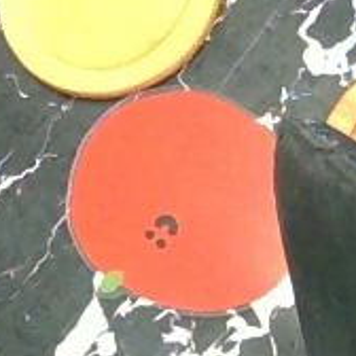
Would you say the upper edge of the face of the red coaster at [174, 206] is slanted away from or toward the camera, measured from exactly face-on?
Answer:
Away.
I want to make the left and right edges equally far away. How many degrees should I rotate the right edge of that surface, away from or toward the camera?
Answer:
Turn it away from the camera by 11°.
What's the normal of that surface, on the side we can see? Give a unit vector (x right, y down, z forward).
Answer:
[-0.18, -0.17, -0.97]
